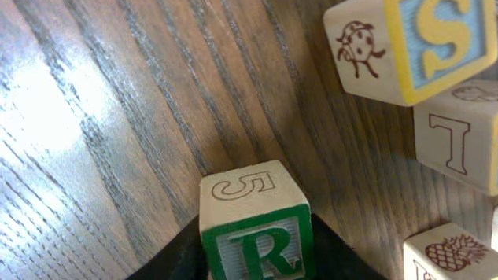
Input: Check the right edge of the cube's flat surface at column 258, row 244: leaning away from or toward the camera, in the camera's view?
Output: Away from the camera.
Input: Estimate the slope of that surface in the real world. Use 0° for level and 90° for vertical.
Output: 5 degrees.
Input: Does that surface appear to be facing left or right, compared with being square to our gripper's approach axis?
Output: Right.
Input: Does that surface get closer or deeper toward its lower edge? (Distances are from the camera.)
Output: Deeper.
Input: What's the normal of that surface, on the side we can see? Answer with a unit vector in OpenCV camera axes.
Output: x=0.13, y=0.24, z=-0.96
